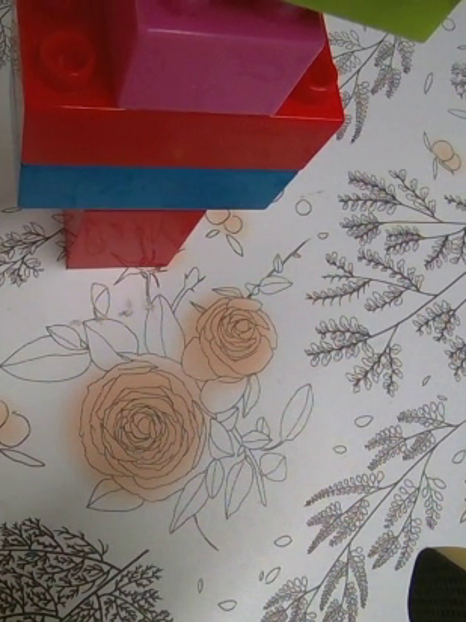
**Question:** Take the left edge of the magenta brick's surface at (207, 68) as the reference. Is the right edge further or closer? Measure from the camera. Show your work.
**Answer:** Normal (right, down, forward): (0.17, 0.93, -0.33)
Result: further

